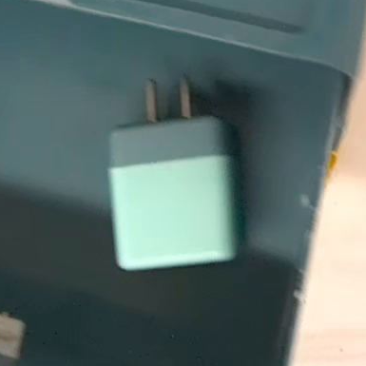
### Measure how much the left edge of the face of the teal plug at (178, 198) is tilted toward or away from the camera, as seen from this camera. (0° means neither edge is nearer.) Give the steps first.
Normal (right, down, forward): x=-0.17, y=-0.09, z=-0.98
Result: Away by 10°

